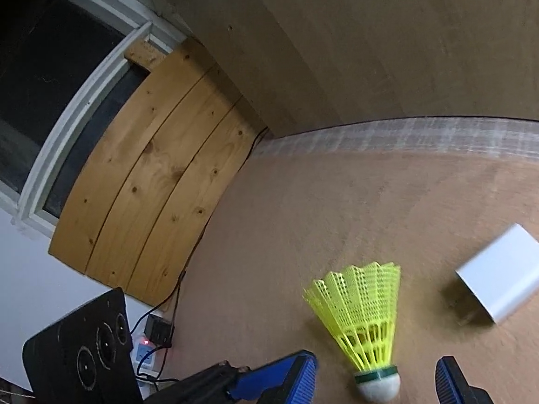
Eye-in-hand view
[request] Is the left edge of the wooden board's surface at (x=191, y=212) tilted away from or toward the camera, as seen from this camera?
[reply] toward
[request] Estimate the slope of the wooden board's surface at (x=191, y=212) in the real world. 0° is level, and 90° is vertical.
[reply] 86°
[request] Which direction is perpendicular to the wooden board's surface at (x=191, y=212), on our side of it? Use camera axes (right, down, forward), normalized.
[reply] (0.42, 0.02, -0.91)
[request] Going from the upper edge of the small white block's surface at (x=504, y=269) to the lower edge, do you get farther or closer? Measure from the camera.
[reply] closer
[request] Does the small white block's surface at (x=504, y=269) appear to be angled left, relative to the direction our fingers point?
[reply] yes
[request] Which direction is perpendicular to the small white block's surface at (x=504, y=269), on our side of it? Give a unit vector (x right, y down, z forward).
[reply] (-0.71, -0.52, -0.47)
